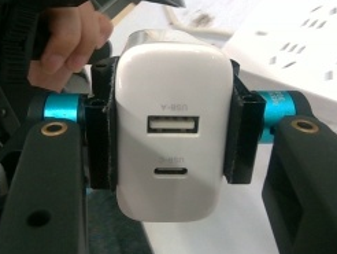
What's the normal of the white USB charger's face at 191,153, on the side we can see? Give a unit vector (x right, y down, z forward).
[0.07, 0.37, -0.93]

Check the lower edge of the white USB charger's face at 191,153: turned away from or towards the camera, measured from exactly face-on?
Away

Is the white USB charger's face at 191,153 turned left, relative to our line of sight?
No

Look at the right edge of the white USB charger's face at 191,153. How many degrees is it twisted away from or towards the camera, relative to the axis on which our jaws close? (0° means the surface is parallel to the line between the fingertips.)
Towards by 2°

